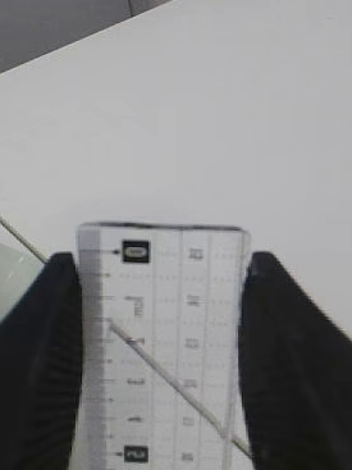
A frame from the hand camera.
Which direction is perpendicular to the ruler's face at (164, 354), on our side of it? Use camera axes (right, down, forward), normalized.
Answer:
(-0.01, 0.55, -0.83)
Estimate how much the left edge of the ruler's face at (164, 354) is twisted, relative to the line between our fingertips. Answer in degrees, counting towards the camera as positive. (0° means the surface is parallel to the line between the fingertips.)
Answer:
-3
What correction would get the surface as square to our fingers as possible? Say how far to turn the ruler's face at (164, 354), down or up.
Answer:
0°
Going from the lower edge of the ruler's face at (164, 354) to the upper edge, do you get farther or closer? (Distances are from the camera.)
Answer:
closer
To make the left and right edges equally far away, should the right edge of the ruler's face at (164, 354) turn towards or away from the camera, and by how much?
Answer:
turn it 2° away from the camera
